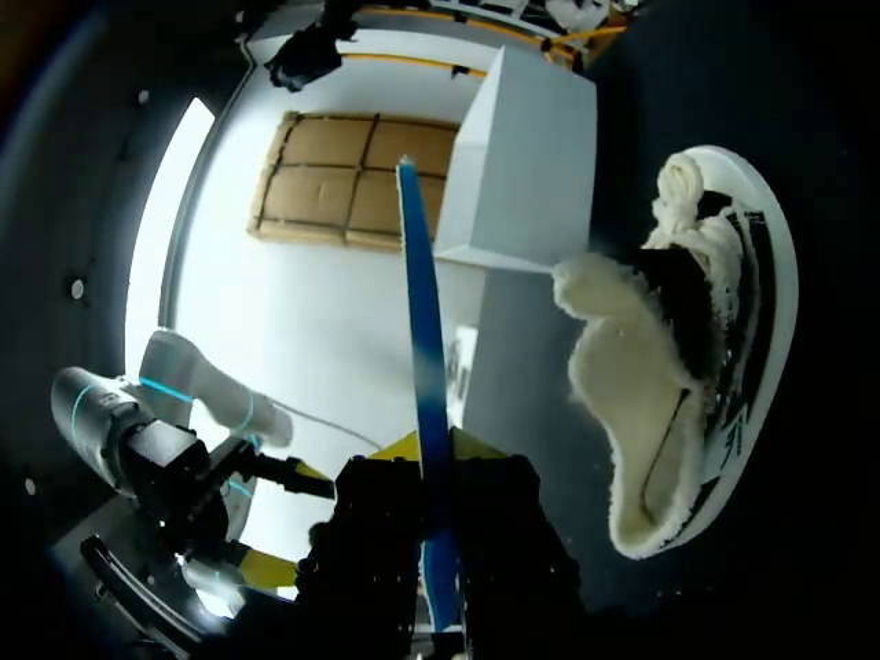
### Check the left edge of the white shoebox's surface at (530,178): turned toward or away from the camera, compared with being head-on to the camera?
toward

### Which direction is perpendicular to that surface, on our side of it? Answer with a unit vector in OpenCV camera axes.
x=0.13, y=0.23, z=-0.96

